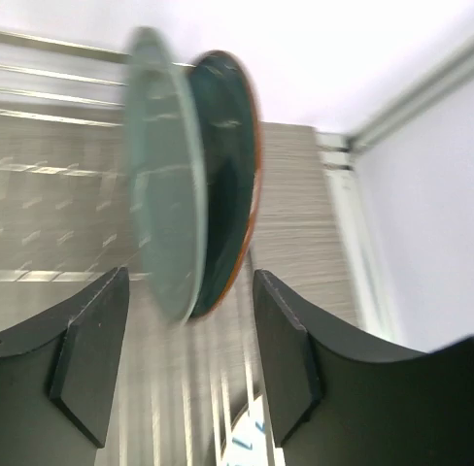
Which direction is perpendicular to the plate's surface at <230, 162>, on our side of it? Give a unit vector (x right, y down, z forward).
x=-0.84, y=-0.05, z=-0.54
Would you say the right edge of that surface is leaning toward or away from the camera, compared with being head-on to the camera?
toward
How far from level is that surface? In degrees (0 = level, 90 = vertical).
82°
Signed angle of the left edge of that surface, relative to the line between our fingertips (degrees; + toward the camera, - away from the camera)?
-63
